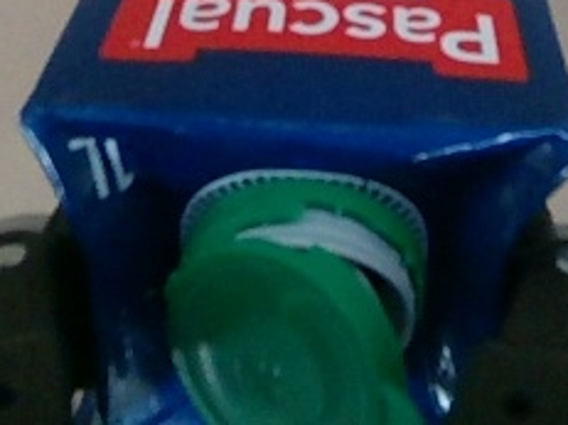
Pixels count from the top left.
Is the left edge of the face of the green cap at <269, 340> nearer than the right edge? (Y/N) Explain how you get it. Normal (right, down, forward): [-0.32, 0.52, -0.79]
Result: N
